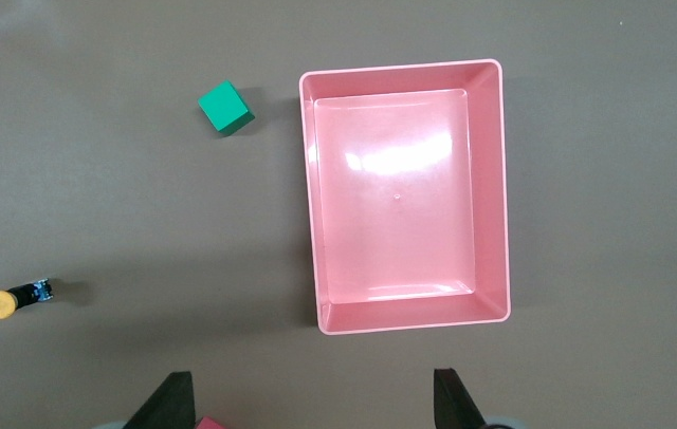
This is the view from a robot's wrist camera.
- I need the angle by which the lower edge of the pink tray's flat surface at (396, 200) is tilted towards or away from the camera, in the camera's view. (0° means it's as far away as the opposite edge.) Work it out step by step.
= Normal (right, down, forward): x=-0.01, y=0.08, z=-1.00
Result: 3° away from the camera.
